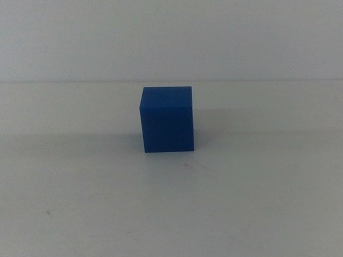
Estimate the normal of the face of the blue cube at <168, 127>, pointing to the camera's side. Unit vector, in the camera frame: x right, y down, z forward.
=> [0.00, 0.52, -0.85]
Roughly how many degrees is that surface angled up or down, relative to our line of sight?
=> 31 degrees down.
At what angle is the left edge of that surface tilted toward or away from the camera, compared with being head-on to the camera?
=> 0 degrees.
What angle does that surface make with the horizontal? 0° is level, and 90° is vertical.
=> 85 degrees.
